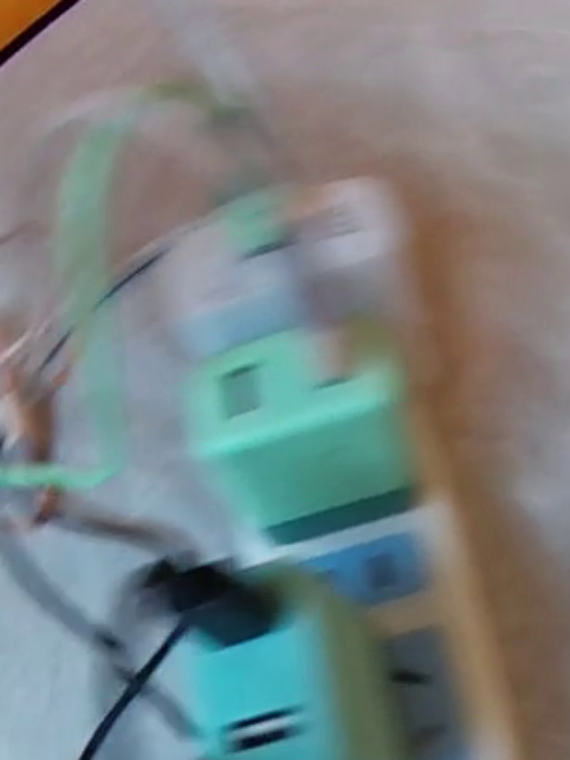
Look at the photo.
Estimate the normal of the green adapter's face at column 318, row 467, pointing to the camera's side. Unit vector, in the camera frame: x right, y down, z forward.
[0.17, 0.77, -0.62]
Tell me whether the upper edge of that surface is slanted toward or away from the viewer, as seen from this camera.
toward the viewer
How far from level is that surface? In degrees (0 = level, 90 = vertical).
89°
